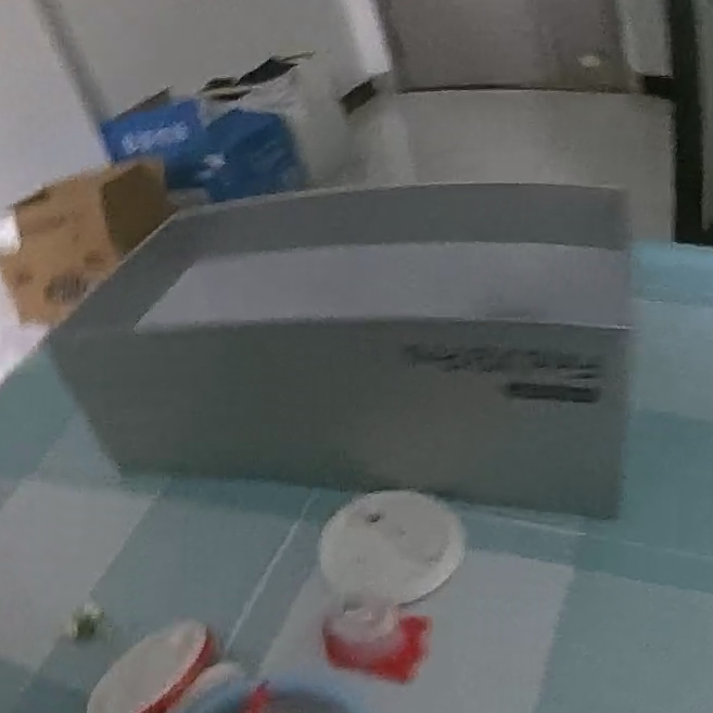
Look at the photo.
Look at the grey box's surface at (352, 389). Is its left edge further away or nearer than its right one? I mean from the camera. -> Further away
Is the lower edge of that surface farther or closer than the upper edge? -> Farther
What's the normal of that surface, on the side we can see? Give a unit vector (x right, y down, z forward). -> [-0.31, 0.57, -0.76]
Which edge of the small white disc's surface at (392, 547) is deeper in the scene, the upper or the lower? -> Upper
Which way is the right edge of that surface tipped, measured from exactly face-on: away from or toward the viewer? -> Toward
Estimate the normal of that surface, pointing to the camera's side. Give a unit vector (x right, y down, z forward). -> [-0.25, -0.79, -0.56]
